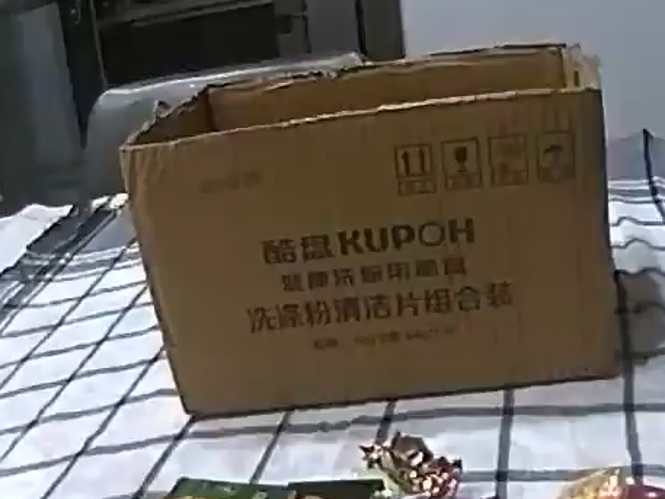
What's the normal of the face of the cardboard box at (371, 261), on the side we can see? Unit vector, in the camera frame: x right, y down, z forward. (-0.16, 0.39, -0.91)
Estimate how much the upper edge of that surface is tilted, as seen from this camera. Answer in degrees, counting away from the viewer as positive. -24
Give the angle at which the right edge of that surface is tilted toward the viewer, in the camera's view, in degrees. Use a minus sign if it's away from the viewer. 8
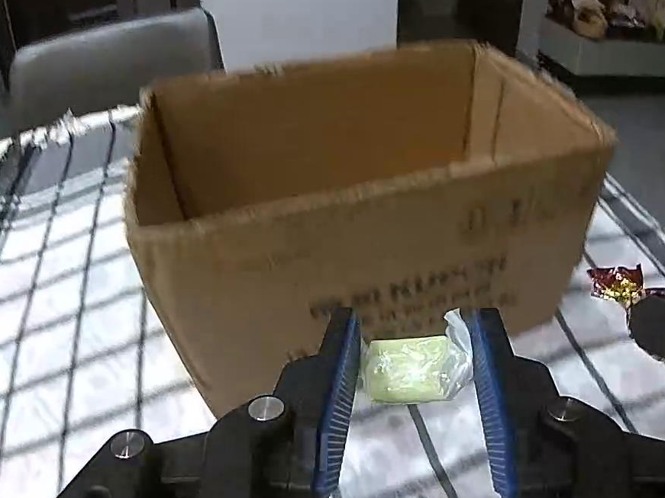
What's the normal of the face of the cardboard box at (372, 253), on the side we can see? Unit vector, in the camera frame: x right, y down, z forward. (0.27, 0.66, -0.70)
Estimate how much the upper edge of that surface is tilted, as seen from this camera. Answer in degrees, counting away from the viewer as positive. -45
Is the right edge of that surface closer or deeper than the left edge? Deeper.
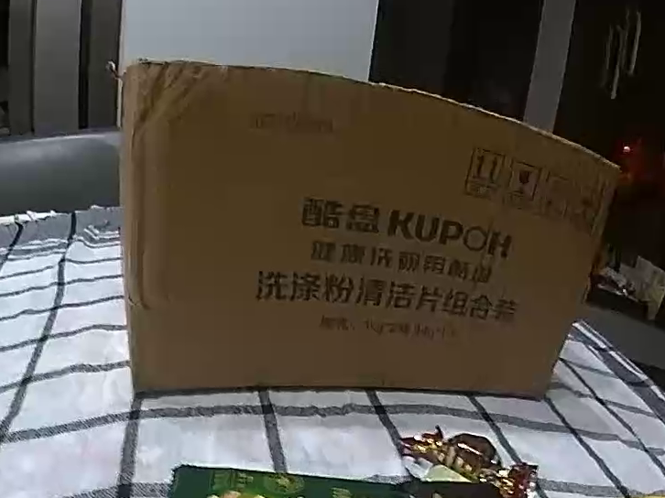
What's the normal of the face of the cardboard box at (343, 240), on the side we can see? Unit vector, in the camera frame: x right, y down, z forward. (0.32, 0.30, -0.90)
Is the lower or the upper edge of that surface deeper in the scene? The lower edge.
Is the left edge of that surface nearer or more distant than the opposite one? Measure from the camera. Nearer.
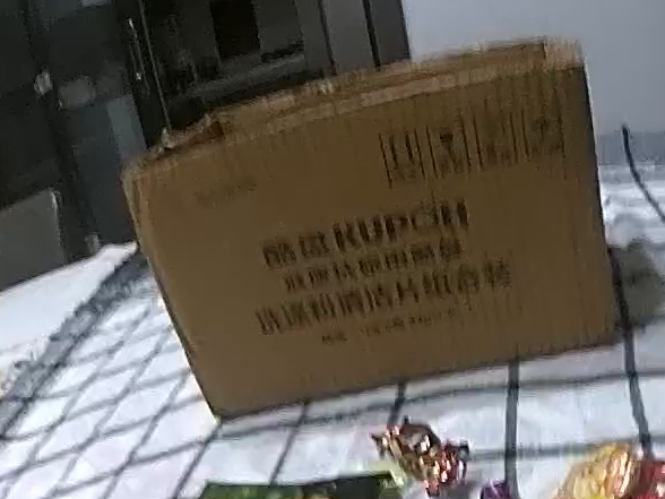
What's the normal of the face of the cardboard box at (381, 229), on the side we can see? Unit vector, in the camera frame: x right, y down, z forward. (-0.19, 0.39, -0.90)
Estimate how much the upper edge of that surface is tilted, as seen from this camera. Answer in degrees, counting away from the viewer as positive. -21
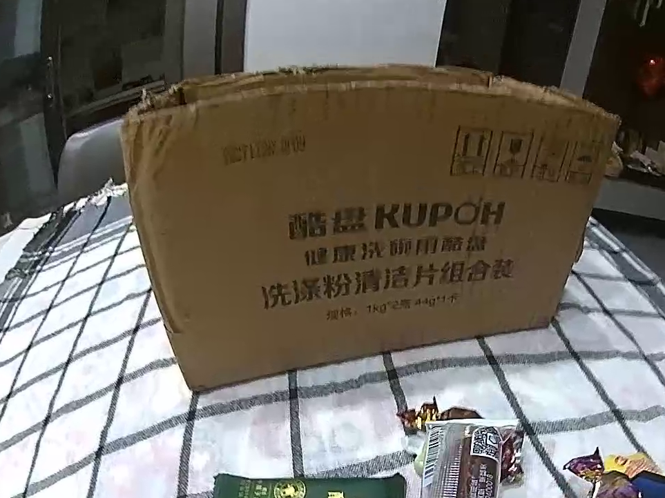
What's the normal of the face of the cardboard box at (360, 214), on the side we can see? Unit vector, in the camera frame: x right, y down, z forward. (0.18, 0.48, -0.86)
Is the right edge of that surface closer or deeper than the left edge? Deeper.
